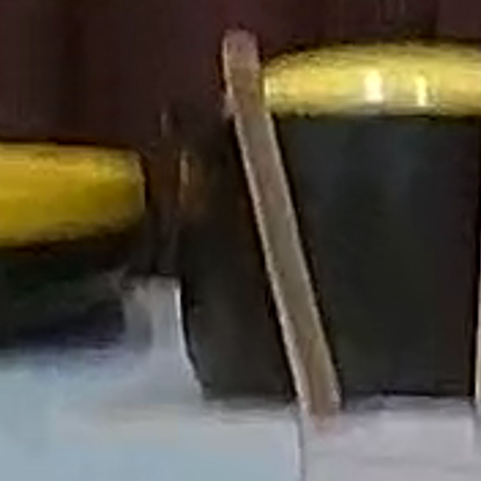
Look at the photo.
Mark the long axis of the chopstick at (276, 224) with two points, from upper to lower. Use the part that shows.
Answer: (232, 31) and (325, 417)
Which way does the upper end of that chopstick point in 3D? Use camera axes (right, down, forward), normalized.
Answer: [-0.26, -0.96, -0.09]
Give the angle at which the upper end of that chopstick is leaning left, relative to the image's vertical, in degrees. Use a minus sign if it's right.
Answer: 14
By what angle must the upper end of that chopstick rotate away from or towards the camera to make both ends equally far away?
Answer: Turn it 5 degrees away from the camera
